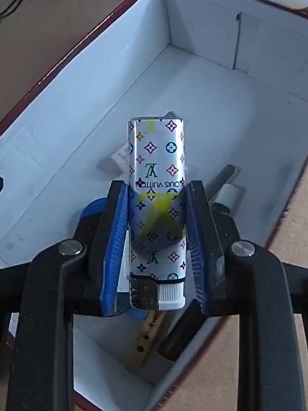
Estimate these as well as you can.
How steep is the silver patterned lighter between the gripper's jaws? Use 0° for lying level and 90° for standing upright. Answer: 20 deg
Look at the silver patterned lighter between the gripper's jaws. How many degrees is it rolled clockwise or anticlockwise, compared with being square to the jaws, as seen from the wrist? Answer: anticlockwise by 1 deg
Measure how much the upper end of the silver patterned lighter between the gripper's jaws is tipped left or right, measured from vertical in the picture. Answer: left by 1 deg
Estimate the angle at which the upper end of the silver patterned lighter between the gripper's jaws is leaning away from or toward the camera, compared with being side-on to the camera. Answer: toward by 4 deg
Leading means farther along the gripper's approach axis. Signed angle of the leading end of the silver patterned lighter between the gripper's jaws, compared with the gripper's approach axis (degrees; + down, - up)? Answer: -60
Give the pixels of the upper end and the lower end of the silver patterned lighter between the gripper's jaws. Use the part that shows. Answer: (156, 113) and (158, 311)
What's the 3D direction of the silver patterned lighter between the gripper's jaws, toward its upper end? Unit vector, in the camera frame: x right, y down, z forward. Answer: x=-0.01, y=-1.00, z=-0.04
